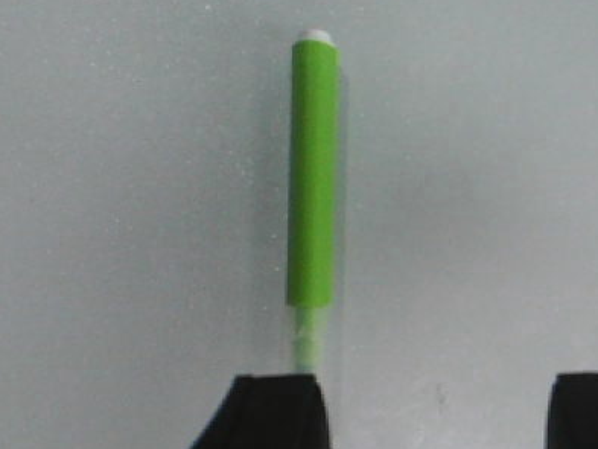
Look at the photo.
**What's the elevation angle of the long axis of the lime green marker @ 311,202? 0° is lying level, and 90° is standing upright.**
6 deg

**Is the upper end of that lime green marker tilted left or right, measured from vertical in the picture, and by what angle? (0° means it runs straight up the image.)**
right by 2 deg

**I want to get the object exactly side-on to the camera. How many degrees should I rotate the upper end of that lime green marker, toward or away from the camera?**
turn it toward the camera by 1 deg

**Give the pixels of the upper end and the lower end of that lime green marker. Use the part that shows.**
315,30 and 306,372

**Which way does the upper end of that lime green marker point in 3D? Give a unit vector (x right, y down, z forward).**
[0.03, -1.00, -0.01]

